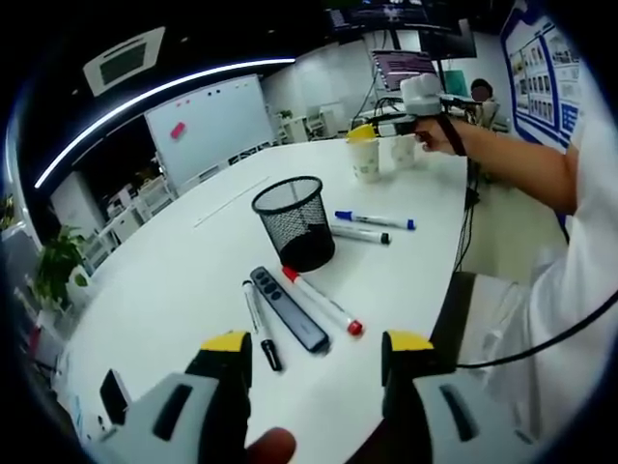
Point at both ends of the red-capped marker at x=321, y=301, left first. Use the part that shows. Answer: x=283, y=267 and x=361, y=333
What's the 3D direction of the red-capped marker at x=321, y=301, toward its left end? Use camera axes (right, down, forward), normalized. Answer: x=-0.60, y=-0.34, z=0.73
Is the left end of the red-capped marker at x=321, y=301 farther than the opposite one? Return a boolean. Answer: true
